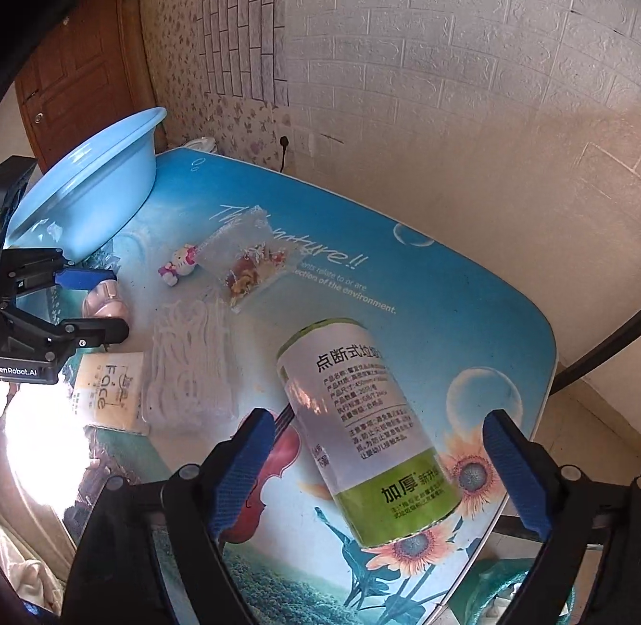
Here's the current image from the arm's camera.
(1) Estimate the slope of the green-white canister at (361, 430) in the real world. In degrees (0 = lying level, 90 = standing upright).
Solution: 1 degree.
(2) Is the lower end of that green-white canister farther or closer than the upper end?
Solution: Closer.
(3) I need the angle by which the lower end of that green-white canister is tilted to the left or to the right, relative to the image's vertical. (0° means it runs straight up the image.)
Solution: To the right by 24 degrees.
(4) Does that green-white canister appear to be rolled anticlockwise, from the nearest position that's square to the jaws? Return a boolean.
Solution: True
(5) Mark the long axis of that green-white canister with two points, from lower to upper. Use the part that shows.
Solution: (410, 535) and (317, 322)
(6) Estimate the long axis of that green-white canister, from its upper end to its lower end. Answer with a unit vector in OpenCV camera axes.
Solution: [0.31, 0.78, -0.55]
